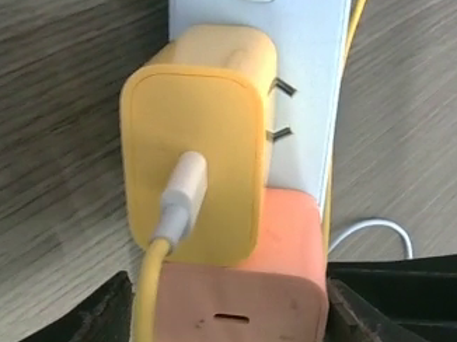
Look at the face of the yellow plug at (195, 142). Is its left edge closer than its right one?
no

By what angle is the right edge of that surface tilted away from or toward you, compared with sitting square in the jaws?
toward me by 5 degrees

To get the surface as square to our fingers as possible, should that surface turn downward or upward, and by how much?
turn it downward by 25 degrees

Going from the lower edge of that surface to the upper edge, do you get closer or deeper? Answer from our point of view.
closer

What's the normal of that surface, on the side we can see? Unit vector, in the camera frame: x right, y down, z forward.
[-0.10, 0.36, -0.93]

